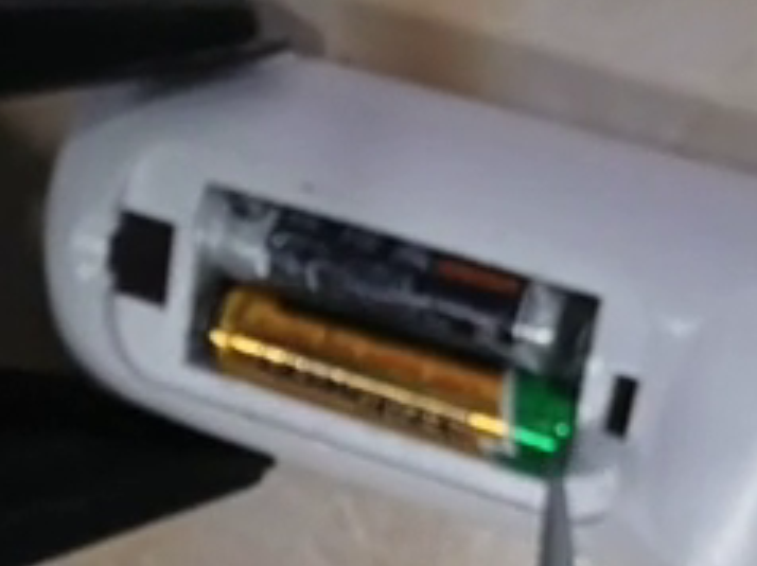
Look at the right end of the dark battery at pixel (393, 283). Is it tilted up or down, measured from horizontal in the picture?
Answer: down
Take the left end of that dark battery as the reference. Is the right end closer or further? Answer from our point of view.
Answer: closer
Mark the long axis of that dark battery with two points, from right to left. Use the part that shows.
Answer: (587, 343) and (198, 223)
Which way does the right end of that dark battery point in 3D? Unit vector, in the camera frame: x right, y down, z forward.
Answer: (0.89, 0.27, -0.37)
